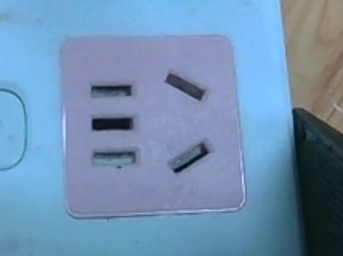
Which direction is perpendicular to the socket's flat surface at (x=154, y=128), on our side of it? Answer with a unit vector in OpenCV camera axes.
(0.18, -0.14, -0.97)

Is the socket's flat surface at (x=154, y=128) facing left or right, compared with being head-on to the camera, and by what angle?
9 degrees right.

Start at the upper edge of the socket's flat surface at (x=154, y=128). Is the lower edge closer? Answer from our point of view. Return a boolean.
True

